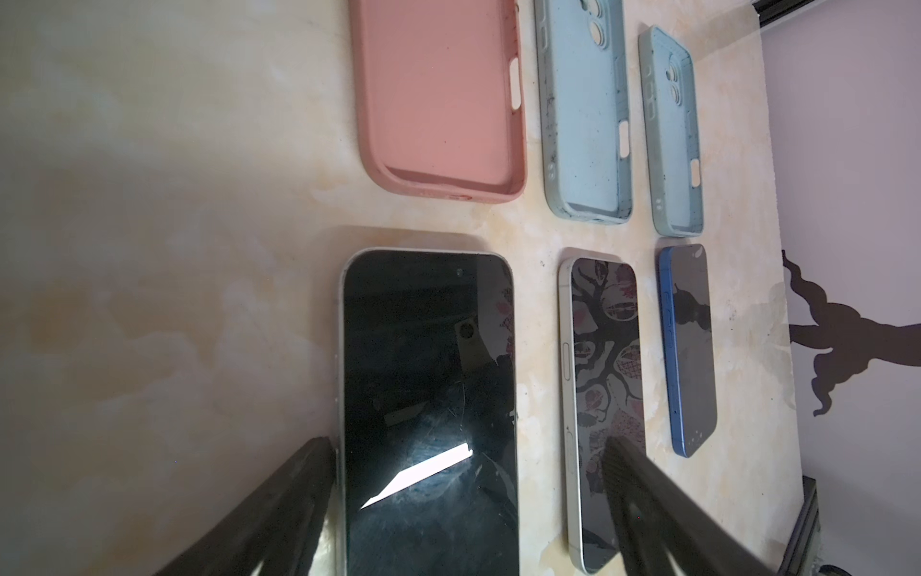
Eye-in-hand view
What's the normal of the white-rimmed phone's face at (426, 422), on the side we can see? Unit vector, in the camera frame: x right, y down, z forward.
x=0.59, y=-0.04, z=-0.81
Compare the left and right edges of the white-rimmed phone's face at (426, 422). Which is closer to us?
left
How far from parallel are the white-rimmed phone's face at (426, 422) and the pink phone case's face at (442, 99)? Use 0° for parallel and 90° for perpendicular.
1°
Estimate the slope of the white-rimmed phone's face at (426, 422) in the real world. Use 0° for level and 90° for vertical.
1°
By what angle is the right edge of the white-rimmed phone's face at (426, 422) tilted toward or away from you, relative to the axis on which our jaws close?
37° away
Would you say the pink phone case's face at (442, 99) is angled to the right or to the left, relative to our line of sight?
right
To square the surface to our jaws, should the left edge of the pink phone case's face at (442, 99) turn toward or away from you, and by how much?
turn it 37° away from me
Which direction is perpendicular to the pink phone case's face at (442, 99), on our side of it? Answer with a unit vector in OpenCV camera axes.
x=0.60, y=-0.04, z=-0.80
